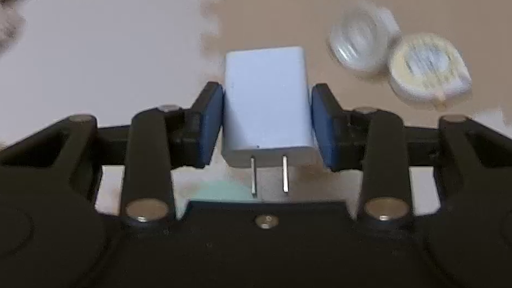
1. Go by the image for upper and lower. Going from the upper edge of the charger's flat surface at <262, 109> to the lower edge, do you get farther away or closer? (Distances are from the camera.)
Closer
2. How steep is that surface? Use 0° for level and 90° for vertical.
9 degrees
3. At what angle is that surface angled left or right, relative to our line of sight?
Left by 5 degrees
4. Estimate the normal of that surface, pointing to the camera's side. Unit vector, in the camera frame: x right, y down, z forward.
x=-0.10, y=-0.39, z=-0.91
